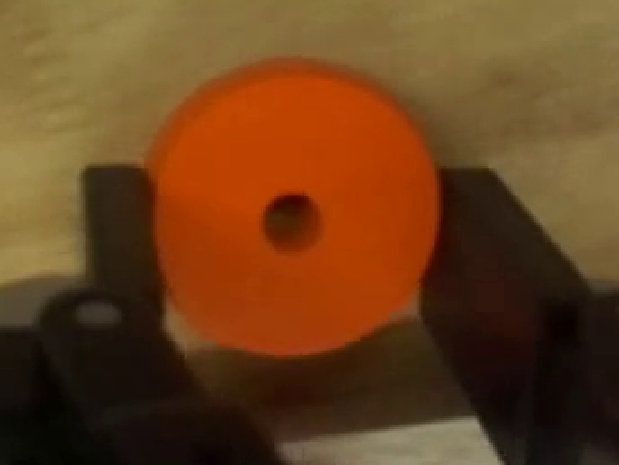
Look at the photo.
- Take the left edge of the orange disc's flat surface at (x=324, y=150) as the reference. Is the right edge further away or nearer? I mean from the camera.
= further away
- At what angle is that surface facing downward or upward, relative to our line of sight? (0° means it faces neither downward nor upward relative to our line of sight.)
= 12° down
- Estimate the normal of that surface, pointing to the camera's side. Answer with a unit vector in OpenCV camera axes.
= (0.16, 0.26, -0.95)
